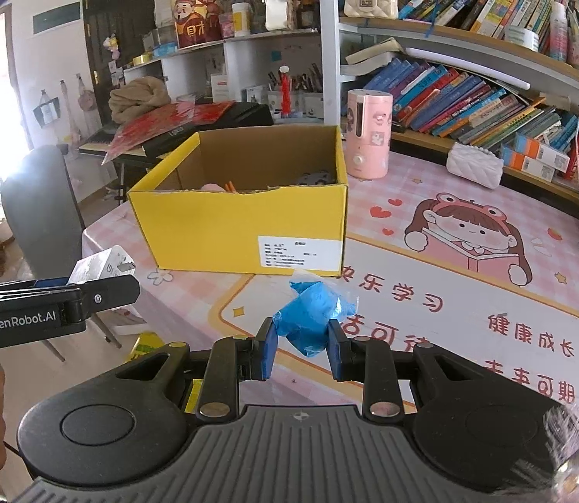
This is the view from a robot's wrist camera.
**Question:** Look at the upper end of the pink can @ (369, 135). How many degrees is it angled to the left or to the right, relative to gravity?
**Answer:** Right by 1°.

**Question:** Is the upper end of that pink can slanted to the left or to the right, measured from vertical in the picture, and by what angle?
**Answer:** Right by 5°.

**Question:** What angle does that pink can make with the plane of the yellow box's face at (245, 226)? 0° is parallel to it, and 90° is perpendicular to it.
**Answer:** 0°.

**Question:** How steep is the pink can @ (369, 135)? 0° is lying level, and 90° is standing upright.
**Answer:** 89°.

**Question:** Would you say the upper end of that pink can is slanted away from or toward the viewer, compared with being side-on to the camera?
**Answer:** Toward.

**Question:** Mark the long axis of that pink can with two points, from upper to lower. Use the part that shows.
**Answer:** (373, 90) and (365, 180)

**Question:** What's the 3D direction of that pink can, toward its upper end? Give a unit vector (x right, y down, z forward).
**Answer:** [-0.04, -0.76, -0.65]

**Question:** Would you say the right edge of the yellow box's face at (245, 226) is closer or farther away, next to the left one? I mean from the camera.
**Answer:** Closer.

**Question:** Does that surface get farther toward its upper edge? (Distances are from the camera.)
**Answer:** Nope.

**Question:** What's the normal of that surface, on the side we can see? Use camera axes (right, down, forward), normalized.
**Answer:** [-0.10, 0.65, -0.75]

